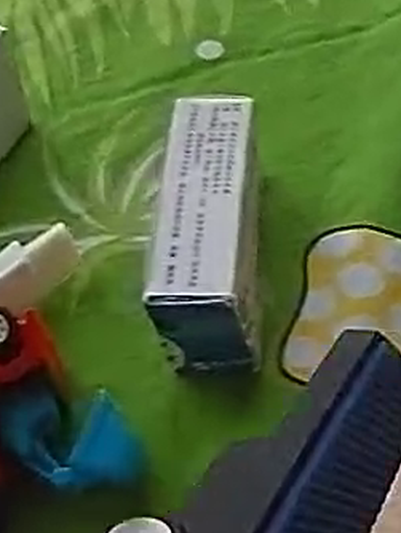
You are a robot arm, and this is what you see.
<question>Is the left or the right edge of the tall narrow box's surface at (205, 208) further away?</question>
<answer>Left.</answer>
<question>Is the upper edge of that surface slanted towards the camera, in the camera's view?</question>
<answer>No.</answer>
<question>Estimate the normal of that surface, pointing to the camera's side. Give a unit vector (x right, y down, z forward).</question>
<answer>x=-0.16, y=-0.61, z=-0.78</answer>
